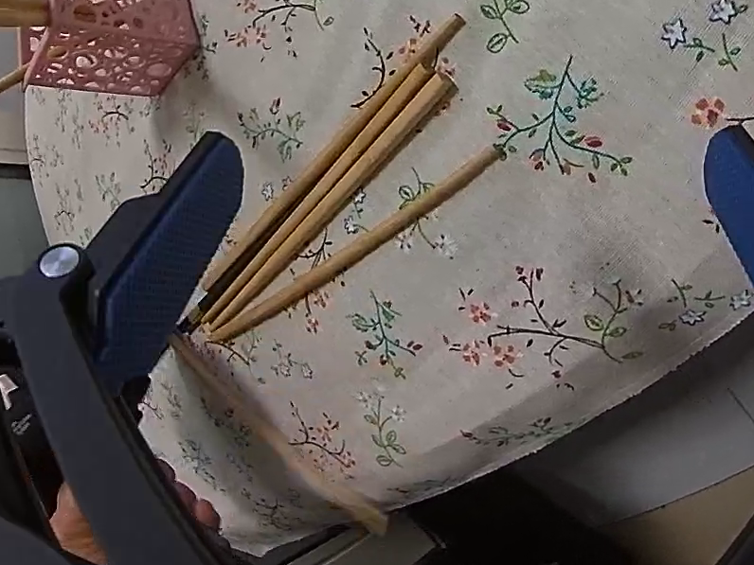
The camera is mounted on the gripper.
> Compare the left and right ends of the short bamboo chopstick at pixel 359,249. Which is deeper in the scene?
Left
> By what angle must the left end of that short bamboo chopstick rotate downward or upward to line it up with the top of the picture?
Turn it 34° up
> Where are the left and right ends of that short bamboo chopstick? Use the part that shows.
216,339 and 499,149
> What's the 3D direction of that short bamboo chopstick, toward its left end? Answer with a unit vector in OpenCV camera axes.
x=-0.62, y=0.40, z=0.67
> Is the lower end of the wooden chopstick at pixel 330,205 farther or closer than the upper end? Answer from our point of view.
Farther
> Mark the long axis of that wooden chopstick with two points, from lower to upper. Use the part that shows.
213,329 and 447,78
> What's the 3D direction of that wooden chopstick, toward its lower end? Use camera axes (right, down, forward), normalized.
x=-0.57, y=0.53, z=0.62
